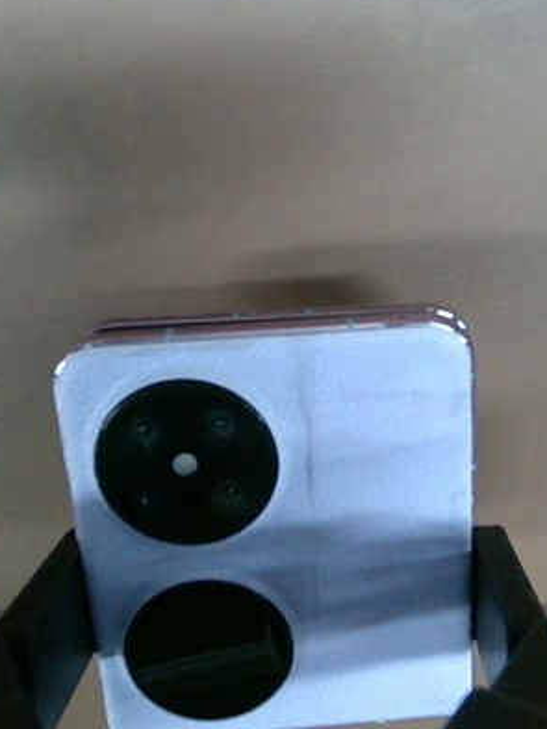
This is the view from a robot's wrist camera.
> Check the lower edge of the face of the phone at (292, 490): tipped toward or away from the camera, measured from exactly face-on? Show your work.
Normal (right, down, forward): [0.04, 0.34, -0.94]
Result: away from the camera
